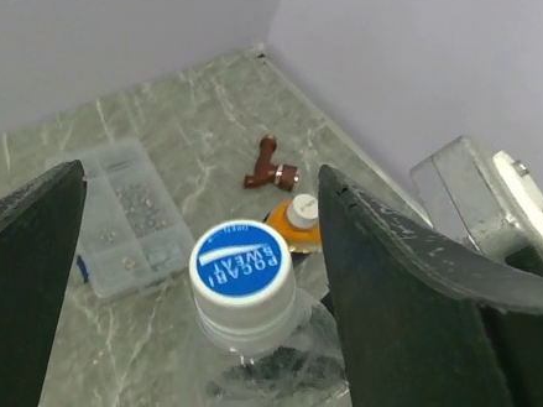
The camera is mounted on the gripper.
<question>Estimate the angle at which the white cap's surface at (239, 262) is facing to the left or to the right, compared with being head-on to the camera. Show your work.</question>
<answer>Normal (right, down, forward): (-0.13, -0.54, -0.83)
Result: 11° to the left</answer>
